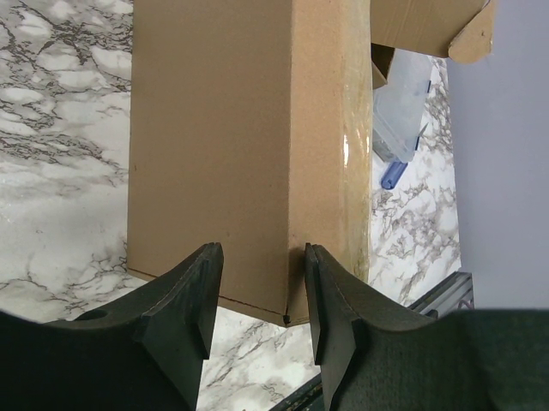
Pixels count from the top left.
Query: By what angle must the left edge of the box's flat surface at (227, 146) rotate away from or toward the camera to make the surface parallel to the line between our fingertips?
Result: turn it toward the camera by 45°
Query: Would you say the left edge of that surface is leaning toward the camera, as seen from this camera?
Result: no
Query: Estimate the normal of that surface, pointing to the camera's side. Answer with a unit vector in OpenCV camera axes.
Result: (-0.71, -0.04, -0.70)
